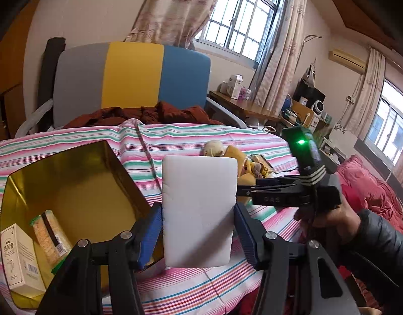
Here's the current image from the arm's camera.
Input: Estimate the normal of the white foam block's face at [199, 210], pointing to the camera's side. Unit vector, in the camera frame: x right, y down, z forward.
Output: x=0.10, y=-0.08, z=-0.99
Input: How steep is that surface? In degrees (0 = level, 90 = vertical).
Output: 51 degrees
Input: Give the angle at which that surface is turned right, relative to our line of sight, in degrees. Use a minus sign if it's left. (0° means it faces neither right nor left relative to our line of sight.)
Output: 5
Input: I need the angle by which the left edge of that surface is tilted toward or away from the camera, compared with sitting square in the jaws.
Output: 4 degrees toward
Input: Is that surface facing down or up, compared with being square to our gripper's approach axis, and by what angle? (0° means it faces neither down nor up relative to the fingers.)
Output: 18 degrees up
